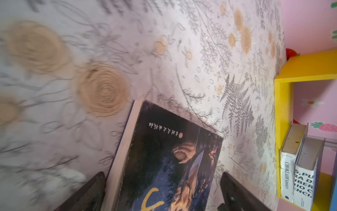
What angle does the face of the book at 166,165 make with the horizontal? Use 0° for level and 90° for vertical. 2 degrees
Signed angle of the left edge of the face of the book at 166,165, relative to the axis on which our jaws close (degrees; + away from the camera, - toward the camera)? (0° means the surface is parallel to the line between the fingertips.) -37
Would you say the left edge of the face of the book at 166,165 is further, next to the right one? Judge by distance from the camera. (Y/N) N
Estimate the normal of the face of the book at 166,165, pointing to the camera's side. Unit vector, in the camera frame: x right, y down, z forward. x=0.64, y=0.05, z=-0.77
